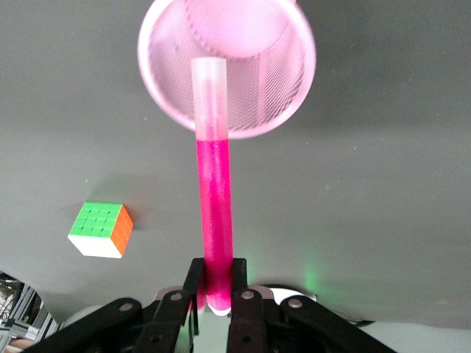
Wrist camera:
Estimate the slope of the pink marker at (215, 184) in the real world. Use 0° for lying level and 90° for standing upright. 33°
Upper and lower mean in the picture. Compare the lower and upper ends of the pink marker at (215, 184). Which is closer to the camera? The upper end
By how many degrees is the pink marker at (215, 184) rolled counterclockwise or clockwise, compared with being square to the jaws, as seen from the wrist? 0°
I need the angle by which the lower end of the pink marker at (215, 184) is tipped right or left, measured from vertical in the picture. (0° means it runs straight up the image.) Right by 3°
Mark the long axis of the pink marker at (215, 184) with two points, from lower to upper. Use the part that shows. (221, 315) and (209, 56)
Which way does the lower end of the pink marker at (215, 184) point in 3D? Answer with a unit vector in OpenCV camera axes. (0.02, 0.96, 0.28)
